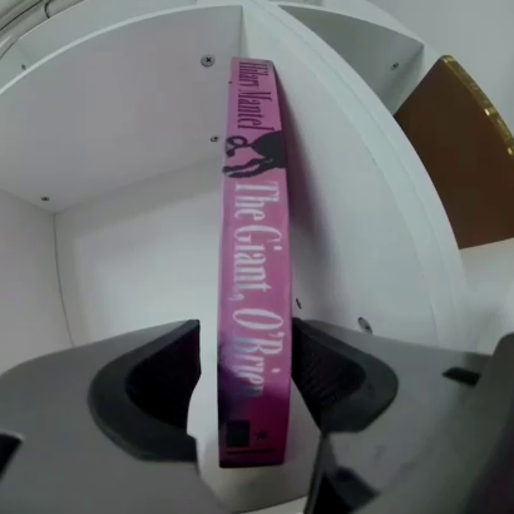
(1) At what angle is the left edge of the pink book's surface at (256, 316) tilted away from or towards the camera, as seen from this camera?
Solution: Towards by 4°
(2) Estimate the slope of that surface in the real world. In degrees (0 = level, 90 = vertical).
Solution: 87°
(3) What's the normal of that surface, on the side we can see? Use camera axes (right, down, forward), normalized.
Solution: (0.07, -0.17, -0.98)
